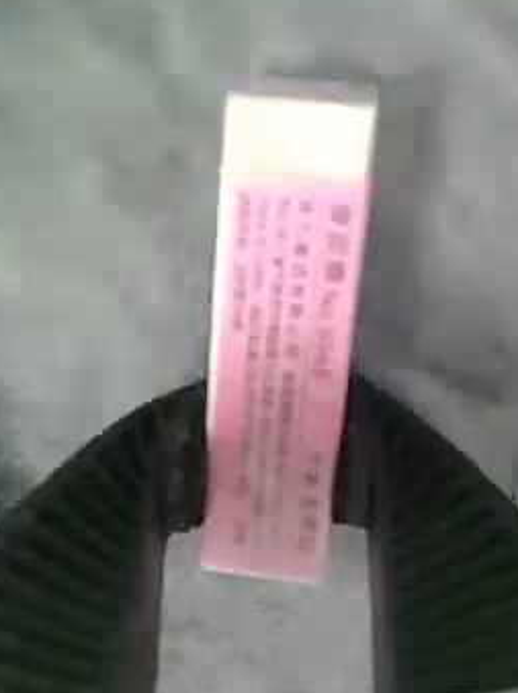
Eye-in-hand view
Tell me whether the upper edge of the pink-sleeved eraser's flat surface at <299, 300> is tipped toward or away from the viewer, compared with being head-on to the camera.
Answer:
Toward.
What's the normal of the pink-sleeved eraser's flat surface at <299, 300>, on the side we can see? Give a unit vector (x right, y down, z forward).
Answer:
(-0.14, 0.48, -0.87)
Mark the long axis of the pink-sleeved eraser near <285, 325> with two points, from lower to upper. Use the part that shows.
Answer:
<261, 579> and <308, 81>
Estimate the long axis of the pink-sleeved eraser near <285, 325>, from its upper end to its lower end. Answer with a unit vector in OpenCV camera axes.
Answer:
(-0.07, 0.87, 0.48)
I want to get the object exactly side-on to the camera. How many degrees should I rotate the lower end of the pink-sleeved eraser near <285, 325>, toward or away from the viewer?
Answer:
Turn it toward the viewer by 30°.
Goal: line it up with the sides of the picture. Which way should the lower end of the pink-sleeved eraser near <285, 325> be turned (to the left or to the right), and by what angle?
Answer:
Turn it right by 5°.
